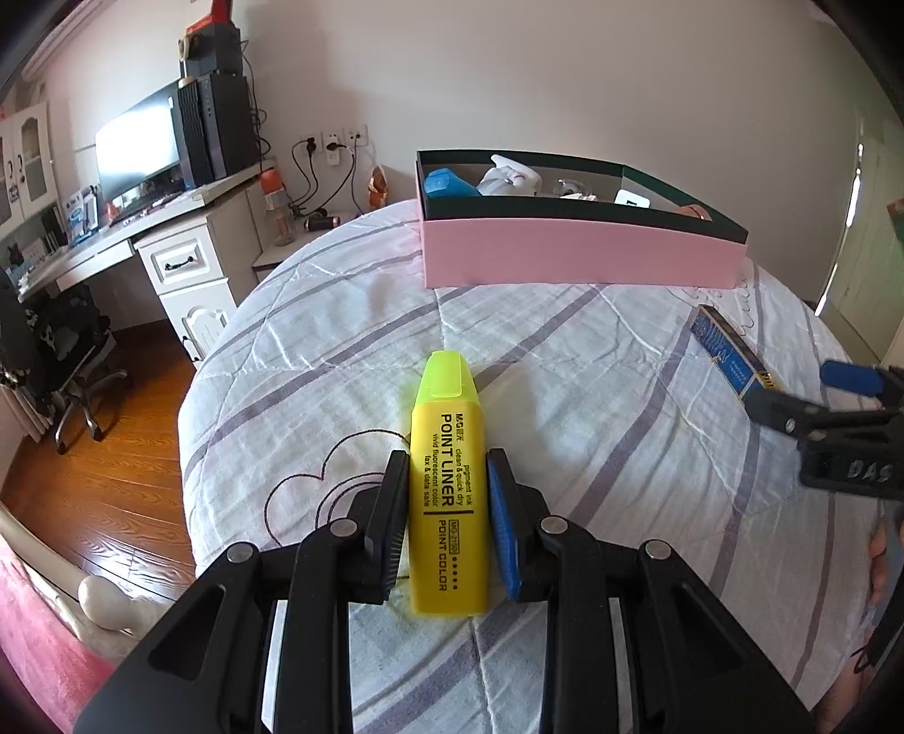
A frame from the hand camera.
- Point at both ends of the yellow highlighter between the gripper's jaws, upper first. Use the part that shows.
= (443, 350) and (453, 618)
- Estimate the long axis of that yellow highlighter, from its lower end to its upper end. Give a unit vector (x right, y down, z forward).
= x=-0.04, y=-0.78, z=0.62
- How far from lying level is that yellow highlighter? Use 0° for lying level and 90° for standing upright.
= 9°
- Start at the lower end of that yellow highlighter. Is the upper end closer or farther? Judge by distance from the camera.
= farther
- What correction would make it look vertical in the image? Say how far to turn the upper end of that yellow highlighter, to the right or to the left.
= turn it 2° to the right
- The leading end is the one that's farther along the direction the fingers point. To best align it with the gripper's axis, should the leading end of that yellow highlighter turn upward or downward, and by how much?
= turn it 37° downward
